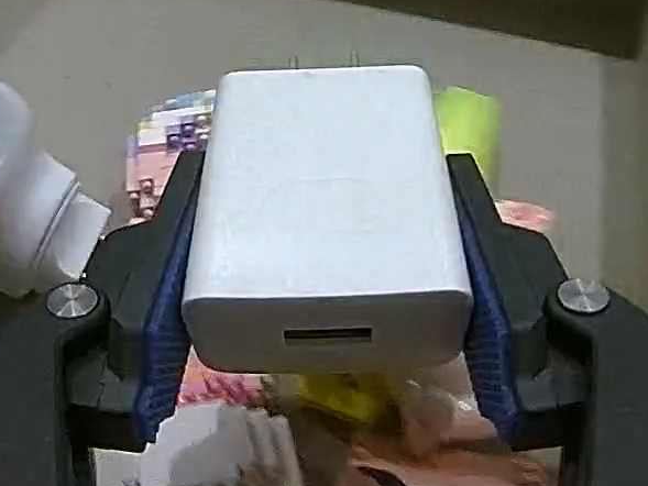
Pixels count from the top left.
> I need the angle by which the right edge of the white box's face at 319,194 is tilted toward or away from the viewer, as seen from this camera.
toward the viewer by 5°
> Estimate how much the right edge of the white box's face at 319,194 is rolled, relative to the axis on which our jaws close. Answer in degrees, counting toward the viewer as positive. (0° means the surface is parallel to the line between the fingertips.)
4
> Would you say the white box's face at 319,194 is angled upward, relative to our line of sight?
yep
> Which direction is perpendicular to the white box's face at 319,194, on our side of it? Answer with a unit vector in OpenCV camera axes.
x=-0.07, y=-0.55, z=-0.83
